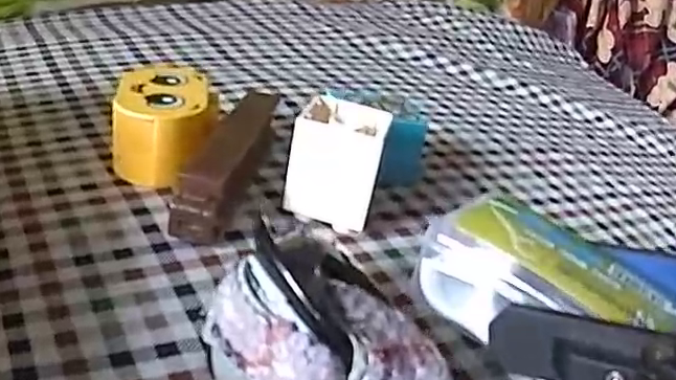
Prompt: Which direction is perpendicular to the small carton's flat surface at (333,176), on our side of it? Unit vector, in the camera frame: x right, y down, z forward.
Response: (-0.23, 0.42, -0.88)

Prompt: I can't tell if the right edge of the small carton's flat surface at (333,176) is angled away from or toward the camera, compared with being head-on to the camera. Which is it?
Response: toward

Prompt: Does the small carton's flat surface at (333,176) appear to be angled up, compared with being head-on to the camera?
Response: no

